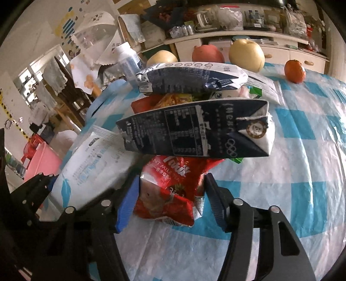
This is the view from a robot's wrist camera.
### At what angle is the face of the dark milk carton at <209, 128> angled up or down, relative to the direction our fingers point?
Down by 6°

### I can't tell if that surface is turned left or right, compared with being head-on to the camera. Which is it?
Left

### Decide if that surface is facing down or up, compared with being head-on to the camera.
Down

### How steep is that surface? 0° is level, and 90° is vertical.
56°

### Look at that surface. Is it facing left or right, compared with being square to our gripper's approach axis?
Left

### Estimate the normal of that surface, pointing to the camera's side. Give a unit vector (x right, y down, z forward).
(-0.56, 0.28, -0.78)

